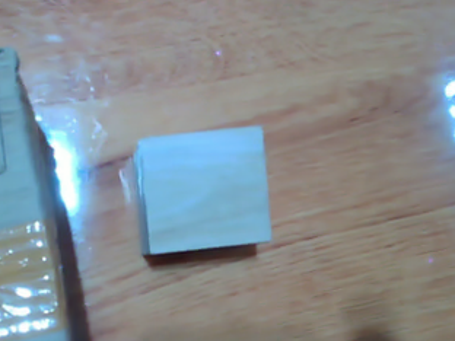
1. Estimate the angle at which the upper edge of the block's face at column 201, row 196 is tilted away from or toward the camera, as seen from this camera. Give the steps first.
Normal (right, down, forward): [0.22, -0.12, -0.97]
Result: away by 5 degrees
